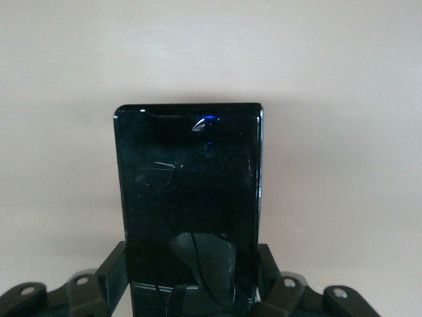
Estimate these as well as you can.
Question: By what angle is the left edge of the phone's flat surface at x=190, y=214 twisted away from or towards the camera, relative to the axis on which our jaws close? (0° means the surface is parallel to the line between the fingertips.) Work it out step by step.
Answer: Normal (right, down, forward): x=-0.06, y=0.23, z=-0.97
Line between the fingertips: x=1.00, y=-0.01, z=0.00
Result: 4° away.

